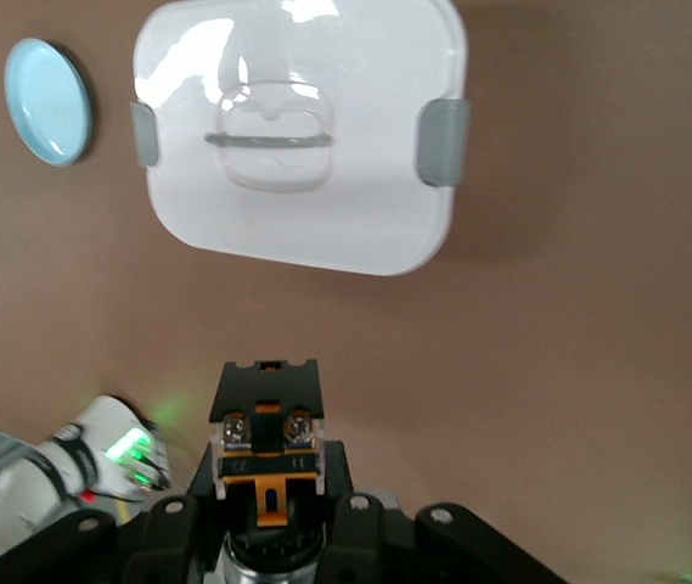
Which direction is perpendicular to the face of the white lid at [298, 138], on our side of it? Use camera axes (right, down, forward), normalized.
x=-0.38, y=0.35, z=-0.86
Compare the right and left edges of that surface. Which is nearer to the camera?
the right edge
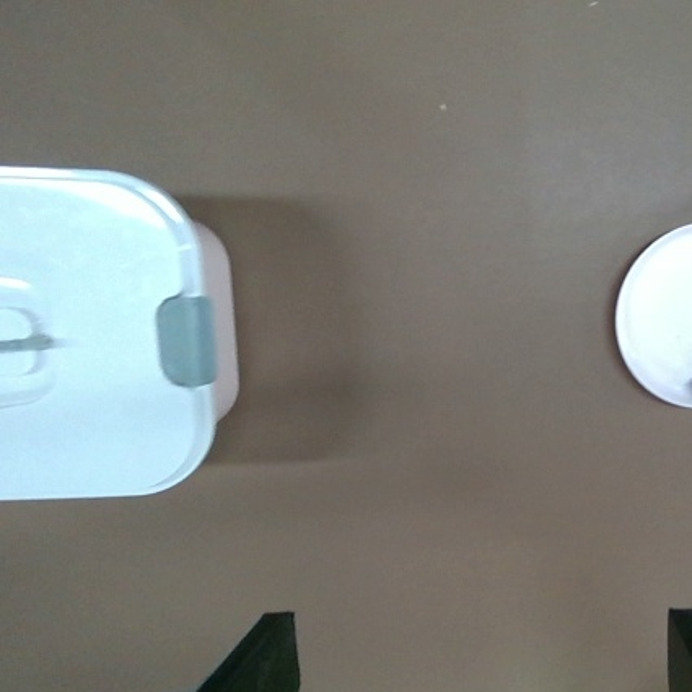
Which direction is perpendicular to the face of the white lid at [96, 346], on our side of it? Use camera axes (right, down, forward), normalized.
x=-0.21, y=0.13, z=-0.97
